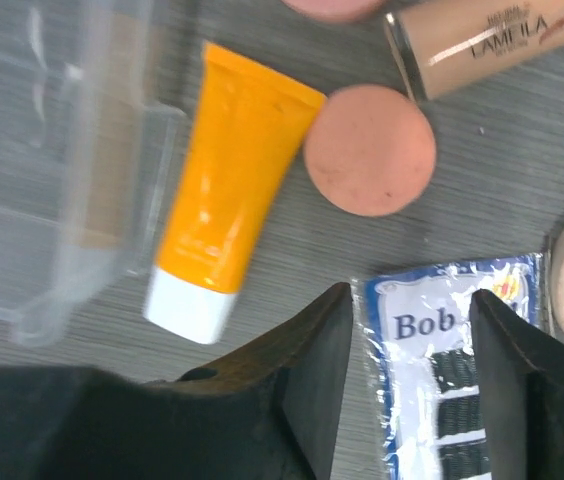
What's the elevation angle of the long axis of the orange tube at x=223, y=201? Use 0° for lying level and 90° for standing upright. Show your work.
Ends: upper x=270, y=68; lower x=176, y=337
Axis, lower to upper (right, down, forward): [0.33, -0.90, -0.28]
Up: [-0.24, 0.30, -0.92]
Result: 5 degrees
